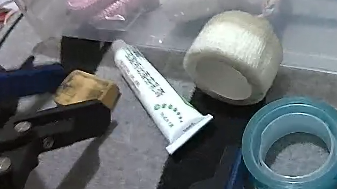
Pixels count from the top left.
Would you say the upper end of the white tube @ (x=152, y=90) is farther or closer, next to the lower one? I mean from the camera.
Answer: Farther
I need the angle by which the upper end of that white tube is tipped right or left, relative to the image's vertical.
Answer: 38 degrees left
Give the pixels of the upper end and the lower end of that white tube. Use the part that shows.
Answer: (x=115, y=41) and (x=191, y=138)
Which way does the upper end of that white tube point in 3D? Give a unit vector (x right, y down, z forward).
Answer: x=-0.51, y=-0.60, z=0.62
